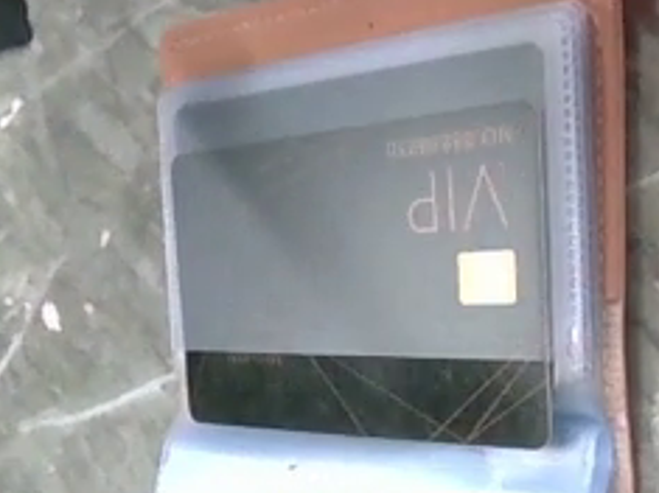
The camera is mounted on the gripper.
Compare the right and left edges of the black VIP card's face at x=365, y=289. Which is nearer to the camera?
Right
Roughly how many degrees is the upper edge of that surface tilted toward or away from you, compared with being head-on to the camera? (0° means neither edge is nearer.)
0 deg
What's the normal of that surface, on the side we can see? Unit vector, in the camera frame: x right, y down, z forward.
[-0.66, -0.03, -0.75]
